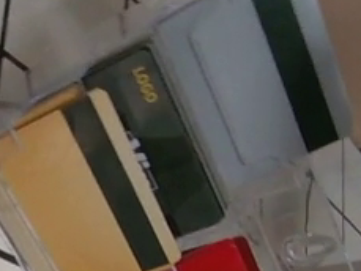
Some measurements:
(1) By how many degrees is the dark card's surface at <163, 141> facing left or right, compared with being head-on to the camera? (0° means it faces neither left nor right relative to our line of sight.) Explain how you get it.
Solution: Normal (right, down, forward): (0.04, 0.35, -0.94)
Result: 1° right
